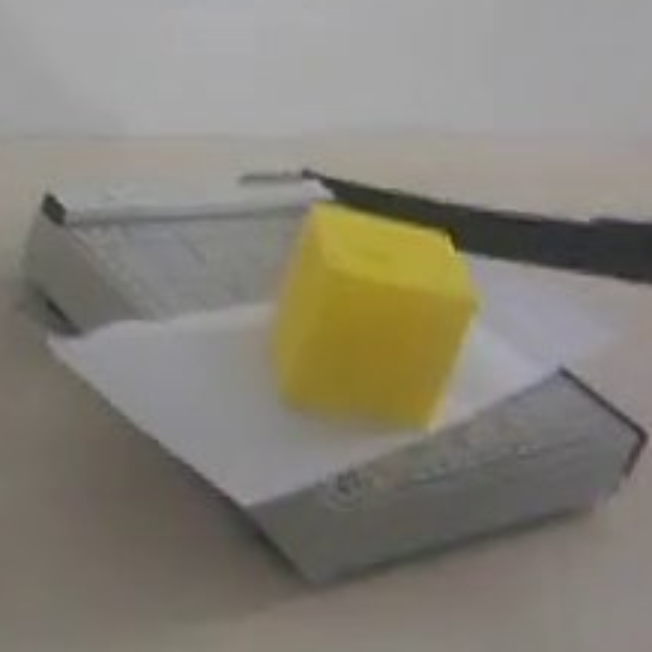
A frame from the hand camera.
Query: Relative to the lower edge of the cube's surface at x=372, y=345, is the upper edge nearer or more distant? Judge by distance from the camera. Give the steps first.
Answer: Normal (right, down, forward): x=0.11, y=0.52, z=-0.85
Result: Nearer
